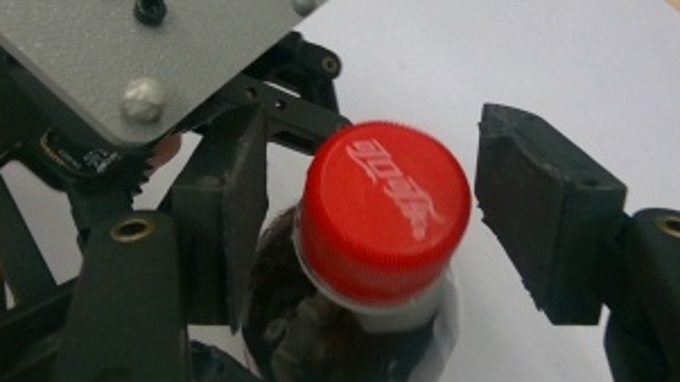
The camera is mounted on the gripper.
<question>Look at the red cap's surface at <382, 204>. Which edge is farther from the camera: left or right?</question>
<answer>Right.</answer>
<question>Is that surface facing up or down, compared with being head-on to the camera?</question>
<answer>Up.</answer>
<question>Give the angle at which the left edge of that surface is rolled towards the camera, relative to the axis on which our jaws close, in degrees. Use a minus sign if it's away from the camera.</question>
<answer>5</answer>
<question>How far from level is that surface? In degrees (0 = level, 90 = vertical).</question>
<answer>5 degrees.</answer>
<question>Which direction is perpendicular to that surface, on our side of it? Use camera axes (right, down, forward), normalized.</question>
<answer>[0.12, -0.44, -0.89]</answer>
